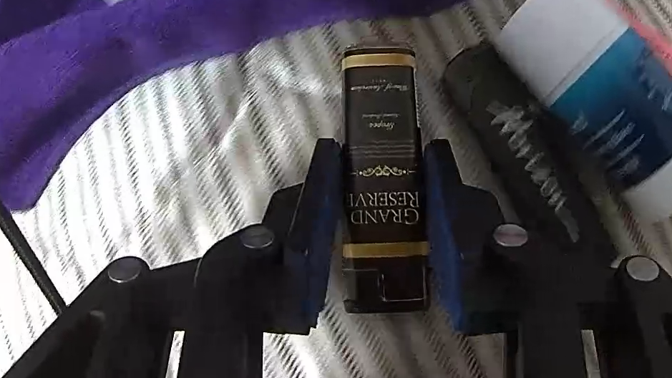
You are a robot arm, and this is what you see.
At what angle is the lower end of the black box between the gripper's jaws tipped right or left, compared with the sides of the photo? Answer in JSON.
{"direction": "right", "degrees": 4}
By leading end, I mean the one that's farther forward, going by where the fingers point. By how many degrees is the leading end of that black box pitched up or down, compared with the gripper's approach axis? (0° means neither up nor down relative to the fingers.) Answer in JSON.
{"direction": "up", "degrees": 52}
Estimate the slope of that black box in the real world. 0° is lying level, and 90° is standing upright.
4 deg.
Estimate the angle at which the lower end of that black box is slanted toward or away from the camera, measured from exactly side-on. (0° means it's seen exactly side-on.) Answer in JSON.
{"direction": "toward", "degrees": 5}
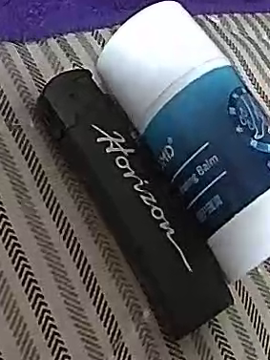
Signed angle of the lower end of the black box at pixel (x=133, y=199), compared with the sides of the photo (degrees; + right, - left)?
30
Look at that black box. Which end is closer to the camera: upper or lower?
Lower.
